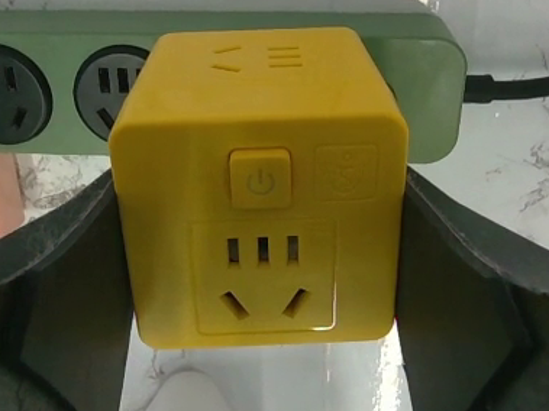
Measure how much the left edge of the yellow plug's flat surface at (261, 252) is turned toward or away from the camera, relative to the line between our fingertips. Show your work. Normal (right, down, forward): [0.02, 0.53, -0.85]
Line between the fingertips: [1.00, -0.01, 0.01]
Result: 0 degrees
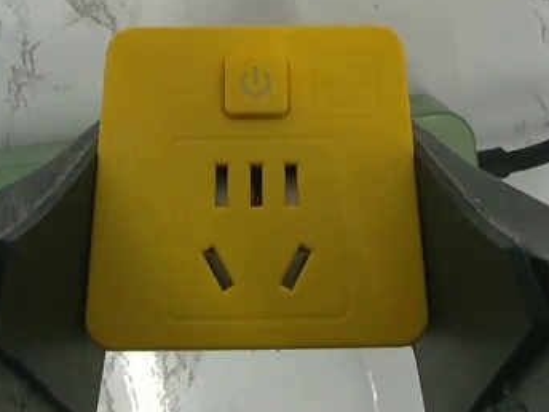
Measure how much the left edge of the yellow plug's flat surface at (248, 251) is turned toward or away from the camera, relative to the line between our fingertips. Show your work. Normal (right, down, forward): [0.03, -0.11, -0.99]
Line between the fingertips: [1.00, -0.01, 0.01]
Result: Toward by 1 degree
